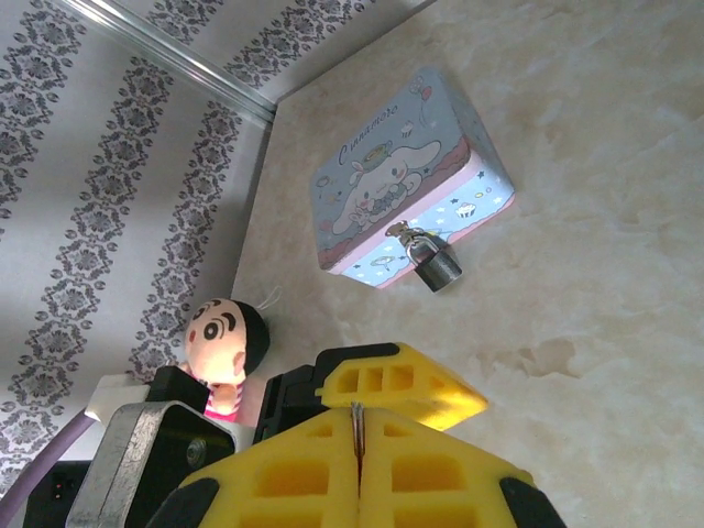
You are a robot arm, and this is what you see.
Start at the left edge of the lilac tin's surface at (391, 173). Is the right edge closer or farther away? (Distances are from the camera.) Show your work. Normal (right, down, forward): x=-0.72, y=-0.28, z=-0.63
Result: closer
